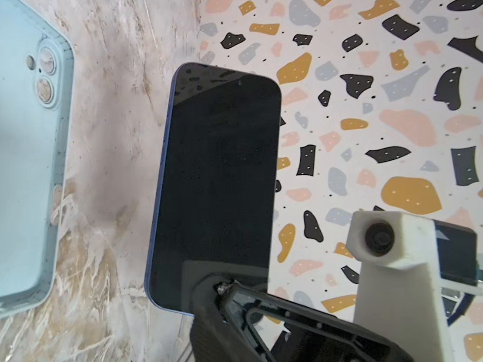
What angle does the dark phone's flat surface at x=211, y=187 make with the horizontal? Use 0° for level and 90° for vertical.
55°

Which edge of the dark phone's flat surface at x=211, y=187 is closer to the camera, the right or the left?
the left edge

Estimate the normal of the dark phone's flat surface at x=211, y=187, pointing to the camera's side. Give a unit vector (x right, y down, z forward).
[0.50, -0.10, -0.86]

